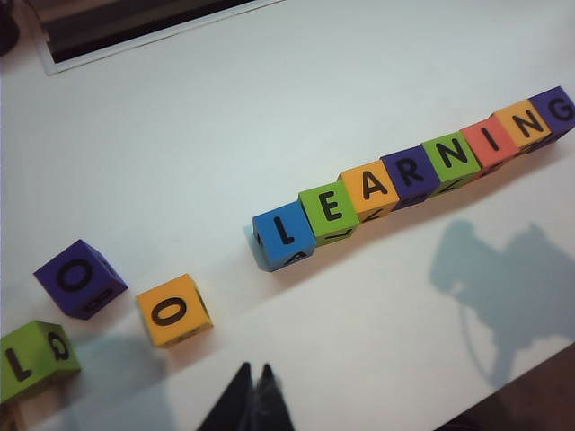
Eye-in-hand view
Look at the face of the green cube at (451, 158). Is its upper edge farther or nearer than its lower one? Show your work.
Normal (right, down, forward): (0.05, -0.33, -0.94)
Result: Farther.
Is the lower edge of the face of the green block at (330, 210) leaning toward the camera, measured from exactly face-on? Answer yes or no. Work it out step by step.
Normal (right, down, forward): (0.06, -0.32, -0.94)
Result: Yes.
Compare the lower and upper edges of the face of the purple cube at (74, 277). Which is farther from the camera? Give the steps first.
Normal (right, down, forward): (0.07, -0.32, -0.95)
Result: Upper.
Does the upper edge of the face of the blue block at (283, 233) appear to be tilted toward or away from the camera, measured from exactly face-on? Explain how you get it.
Normal (right, down, forward): (0.05, -0.32, -0.94)
Result: Away.
